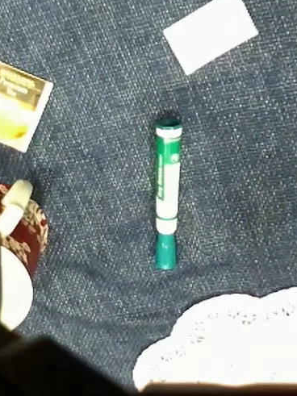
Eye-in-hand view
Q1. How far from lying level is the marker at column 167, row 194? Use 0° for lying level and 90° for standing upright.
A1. 4°.

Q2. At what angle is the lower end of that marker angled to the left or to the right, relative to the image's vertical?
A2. Left by 2°.

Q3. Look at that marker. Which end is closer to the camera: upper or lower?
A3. Upper.

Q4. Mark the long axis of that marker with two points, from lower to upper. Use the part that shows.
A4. column 165, row 269 and column 169, row 118

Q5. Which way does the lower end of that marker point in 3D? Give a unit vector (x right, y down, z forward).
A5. x=-0.01, y=0.86, z=0.50

